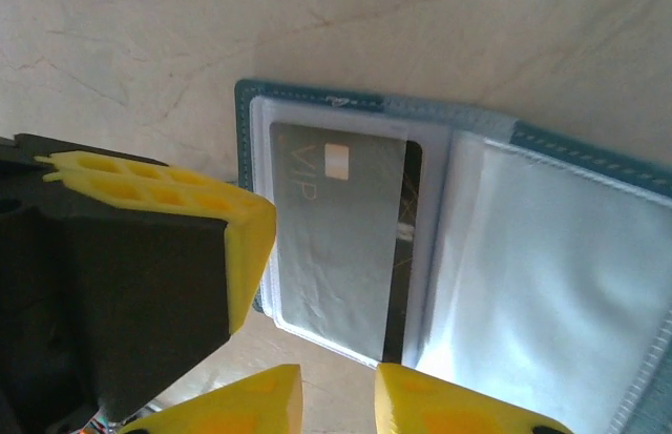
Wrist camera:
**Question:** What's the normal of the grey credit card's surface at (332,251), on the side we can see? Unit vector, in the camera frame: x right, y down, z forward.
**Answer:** [-0.51, 0.35, -0.79]

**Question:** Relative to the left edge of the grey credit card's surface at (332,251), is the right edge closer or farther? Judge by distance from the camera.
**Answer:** Closer.

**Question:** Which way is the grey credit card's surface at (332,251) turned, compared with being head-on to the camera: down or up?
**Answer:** Down.

